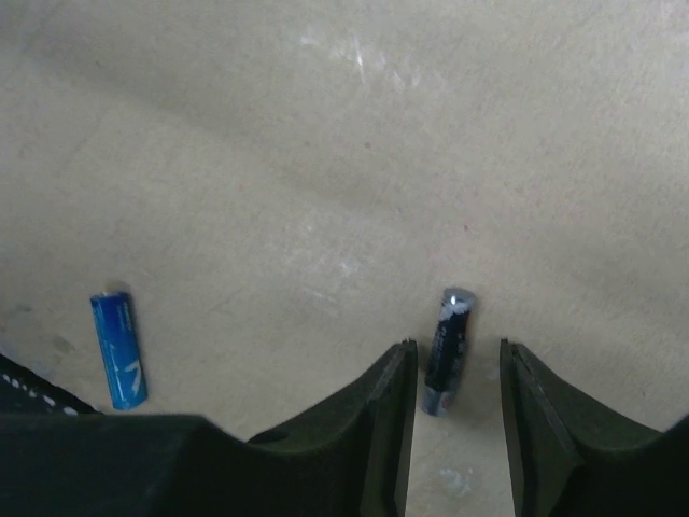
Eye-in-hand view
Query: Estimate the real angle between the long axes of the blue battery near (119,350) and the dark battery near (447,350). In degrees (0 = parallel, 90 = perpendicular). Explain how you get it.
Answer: Ends: lower (129,408); upper (110,292)
Axis, upper to lower (right, down, forward): x=0.07, y=0.99, z=0.14
Other ends: upper (460,288); lower (434,415)
Other axis, lower to upper: x=0.13, y=-0.95, z=-0.27
Result: 14°
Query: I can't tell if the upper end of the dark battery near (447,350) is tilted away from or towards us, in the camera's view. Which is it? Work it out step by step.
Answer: Ends: upper (460,288); lower (434,415)
Axis, lower to upper (right, down, forward): x=0.13, y=-0.95, z=-0.27
Result: Towards
